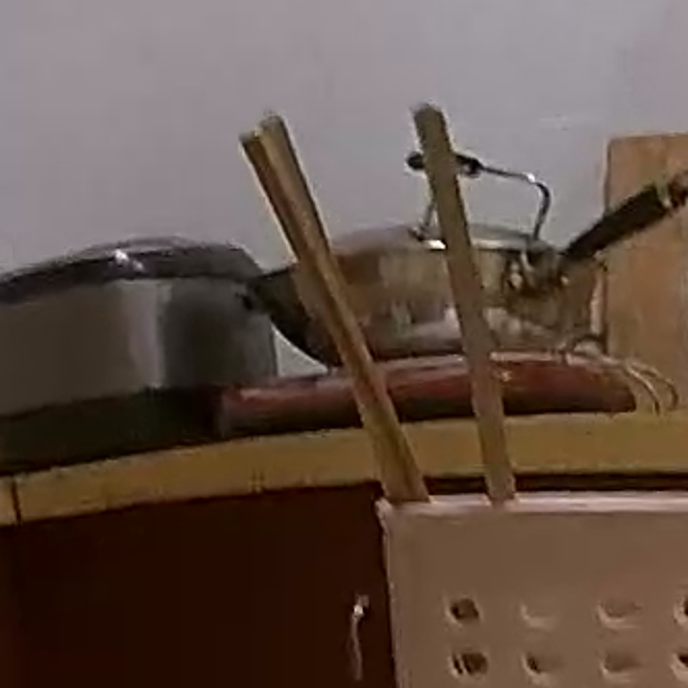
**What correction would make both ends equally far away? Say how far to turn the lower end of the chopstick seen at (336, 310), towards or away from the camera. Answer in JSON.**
{"turn": "towards", "degrees": 3}

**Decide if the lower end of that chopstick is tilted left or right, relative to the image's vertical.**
right

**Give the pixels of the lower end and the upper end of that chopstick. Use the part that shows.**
(412, 504) and (255, 121)

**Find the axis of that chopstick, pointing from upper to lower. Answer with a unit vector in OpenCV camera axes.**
[0.35, 0.93, 0.08]

